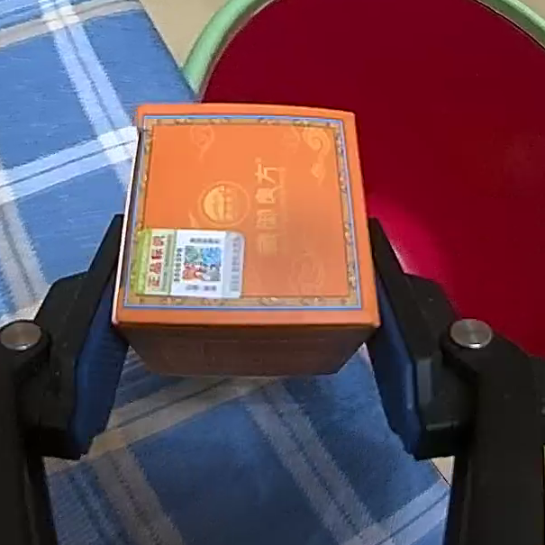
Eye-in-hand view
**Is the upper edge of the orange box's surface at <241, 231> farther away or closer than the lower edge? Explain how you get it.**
Normal (right, down, forward): x=0.07, y=-0.30, z=-0.95
Result: farther away

